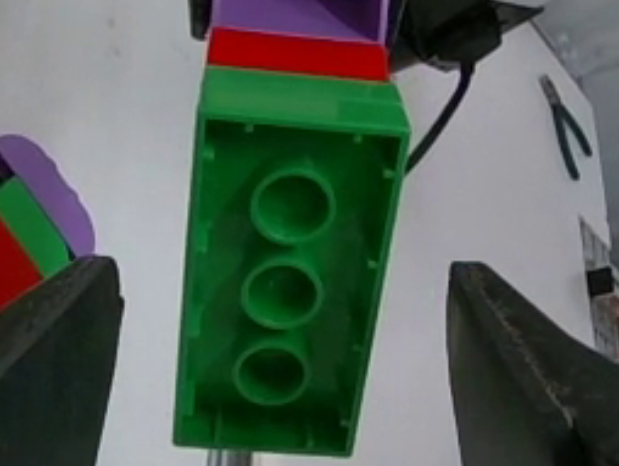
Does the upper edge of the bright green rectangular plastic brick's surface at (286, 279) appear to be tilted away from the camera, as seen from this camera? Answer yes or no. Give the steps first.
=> Normal (right, down, forward): (0.01, 0.51, -0.86)
Result: No
